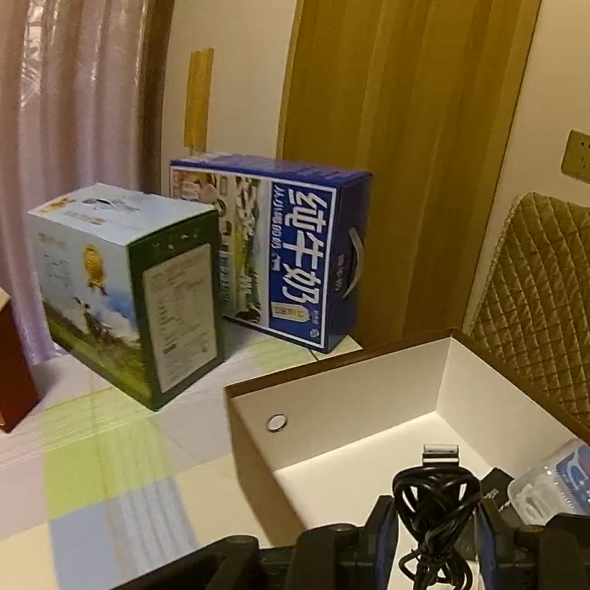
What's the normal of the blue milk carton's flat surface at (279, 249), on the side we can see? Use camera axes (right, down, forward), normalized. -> x=-0.53, y=0.36, z=-0.76
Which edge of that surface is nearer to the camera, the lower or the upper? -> the upper edge
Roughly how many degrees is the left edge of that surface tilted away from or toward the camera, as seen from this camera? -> away from the camera by 36 deg
